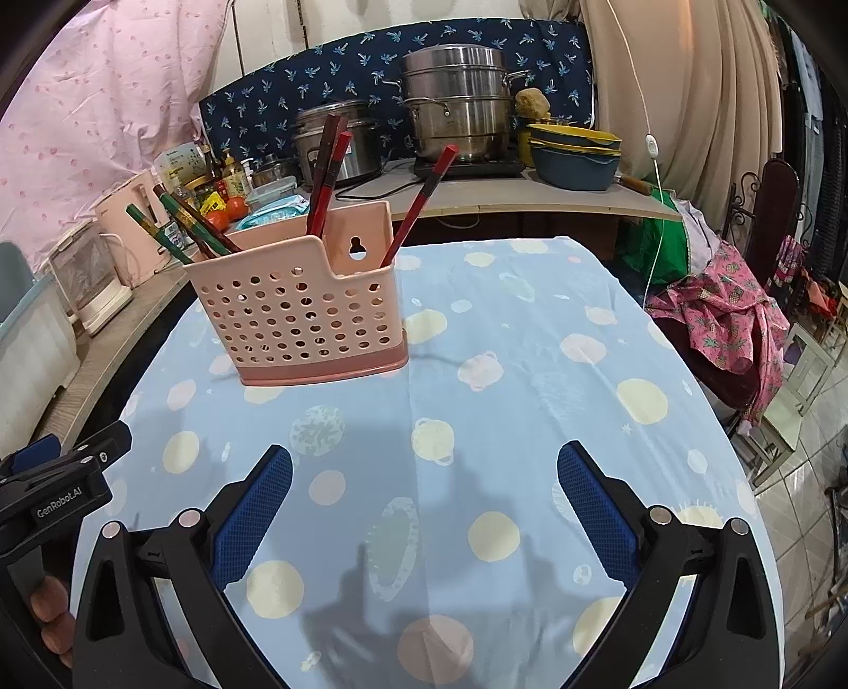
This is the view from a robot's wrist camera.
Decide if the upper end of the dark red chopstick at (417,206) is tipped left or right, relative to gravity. right
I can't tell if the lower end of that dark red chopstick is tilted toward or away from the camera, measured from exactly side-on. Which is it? away from the camera
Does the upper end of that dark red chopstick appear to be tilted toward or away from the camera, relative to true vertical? toward the camera
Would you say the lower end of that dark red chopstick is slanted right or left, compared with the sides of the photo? left
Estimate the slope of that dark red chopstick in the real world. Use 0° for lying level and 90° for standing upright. 54°
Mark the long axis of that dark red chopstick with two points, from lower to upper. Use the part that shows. (383,268) and (454,145)
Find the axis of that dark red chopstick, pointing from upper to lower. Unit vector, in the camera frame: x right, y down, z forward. [-0.42, 0.44, 0.80]
